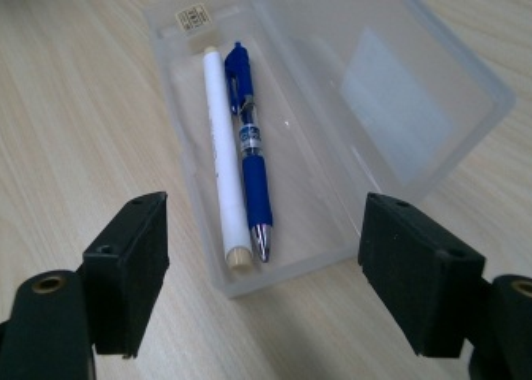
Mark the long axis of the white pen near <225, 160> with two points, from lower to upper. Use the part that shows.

<239, 268> and <211, 47>

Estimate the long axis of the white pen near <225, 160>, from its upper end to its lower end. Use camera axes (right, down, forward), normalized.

(0.16, 0.86, -0.49)

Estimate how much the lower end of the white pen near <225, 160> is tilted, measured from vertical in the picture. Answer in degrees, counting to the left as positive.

-7

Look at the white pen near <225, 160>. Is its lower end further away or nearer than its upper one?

Nearer

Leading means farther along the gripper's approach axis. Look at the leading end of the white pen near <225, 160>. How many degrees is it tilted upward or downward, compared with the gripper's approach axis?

Up by 42 degrees

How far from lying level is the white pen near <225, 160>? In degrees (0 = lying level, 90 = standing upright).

1 degree

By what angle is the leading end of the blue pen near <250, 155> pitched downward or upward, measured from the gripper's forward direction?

Up by 42 degrees

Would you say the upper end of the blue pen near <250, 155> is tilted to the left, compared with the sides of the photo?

Yes

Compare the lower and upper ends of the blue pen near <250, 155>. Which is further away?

Upper

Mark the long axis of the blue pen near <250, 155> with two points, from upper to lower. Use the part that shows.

<234, 43> and <266, 261>

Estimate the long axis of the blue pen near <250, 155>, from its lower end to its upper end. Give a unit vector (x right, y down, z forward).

(-0.14, -0.86, 0.49)

